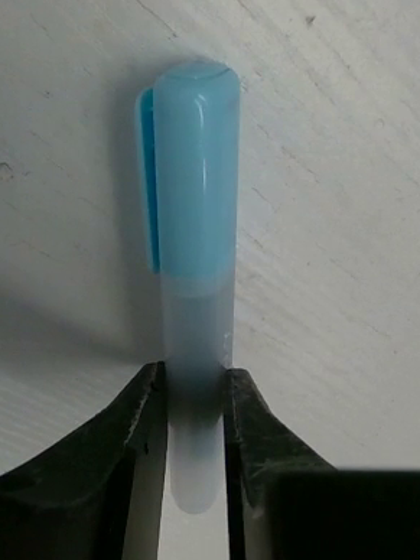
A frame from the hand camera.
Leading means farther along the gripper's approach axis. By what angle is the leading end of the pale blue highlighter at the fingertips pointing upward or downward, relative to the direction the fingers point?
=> up by 71°
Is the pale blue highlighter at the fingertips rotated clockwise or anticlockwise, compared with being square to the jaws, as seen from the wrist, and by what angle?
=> 0°
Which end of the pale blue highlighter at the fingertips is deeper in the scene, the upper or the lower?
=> lower
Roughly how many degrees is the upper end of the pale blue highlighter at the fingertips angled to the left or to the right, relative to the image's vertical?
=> left by 2°
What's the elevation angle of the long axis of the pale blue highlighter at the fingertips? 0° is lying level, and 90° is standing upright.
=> 0°
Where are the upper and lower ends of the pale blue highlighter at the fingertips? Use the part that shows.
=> (187,61) and (201,511)
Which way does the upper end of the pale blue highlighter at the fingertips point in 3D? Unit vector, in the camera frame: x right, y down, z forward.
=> x=-0.01, y=-0.88, z=-0.47
